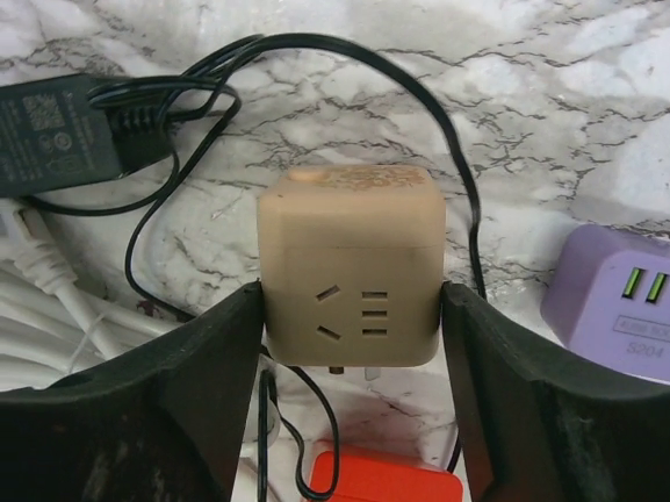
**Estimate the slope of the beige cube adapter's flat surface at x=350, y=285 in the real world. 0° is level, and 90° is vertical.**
1°

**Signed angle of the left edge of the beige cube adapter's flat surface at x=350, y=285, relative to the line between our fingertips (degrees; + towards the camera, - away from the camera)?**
1

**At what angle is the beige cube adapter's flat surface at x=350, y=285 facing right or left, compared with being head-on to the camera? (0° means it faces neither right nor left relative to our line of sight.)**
left by 3°

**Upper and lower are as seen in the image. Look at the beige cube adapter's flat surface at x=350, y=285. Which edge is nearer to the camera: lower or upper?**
upper

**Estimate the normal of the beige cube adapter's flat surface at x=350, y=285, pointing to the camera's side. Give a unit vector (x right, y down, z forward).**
(-0.07, 0.36, -0.93)

